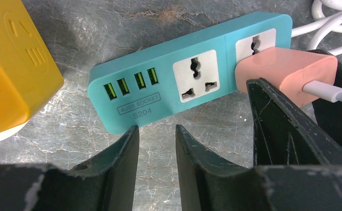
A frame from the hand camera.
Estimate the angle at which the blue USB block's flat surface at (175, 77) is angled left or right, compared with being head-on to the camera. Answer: Right by 17°.
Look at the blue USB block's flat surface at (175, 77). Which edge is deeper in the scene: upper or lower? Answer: The lower edge.
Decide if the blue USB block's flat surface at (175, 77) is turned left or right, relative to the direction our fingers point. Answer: Right.
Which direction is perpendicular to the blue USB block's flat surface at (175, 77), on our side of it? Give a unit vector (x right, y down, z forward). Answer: (0.26, 0.44, -0.86)
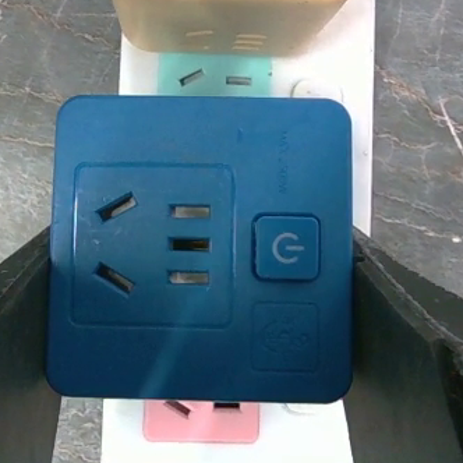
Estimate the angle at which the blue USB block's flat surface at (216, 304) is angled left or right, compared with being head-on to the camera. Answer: Left by 1°.
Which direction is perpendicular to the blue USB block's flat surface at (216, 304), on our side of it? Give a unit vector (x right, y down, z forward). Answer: (0.01, 0.00, -1.00)
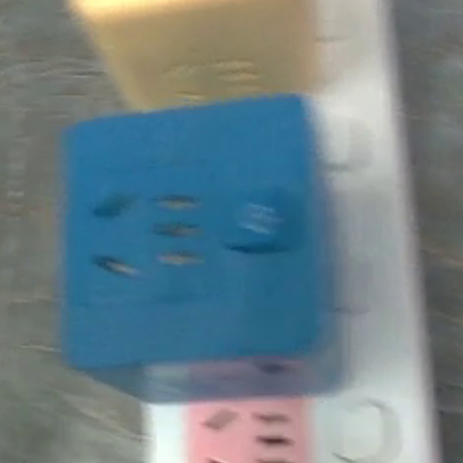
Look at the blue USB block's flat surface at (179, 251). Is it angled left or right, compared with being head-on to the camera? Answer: Left.
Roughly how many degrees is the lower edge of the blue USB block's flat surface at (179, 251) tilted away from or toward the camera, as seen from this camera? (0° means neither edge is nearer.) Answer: Toward the camera by 18°.
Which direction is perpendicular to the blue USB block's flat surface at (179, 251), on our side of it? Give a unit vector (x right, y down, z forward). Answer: (-0.20, -0.32, -0.93)
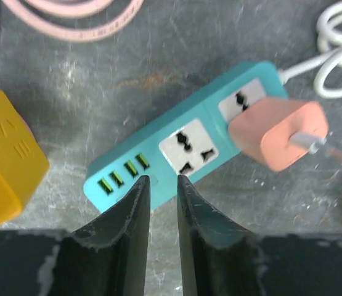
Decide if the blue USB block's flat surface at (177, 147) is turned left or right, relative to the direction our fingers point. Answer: Right.
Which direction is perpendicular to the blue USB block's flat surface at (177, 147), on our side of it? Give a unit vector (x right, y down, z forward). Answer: (0.19, 0.31, -0.93)
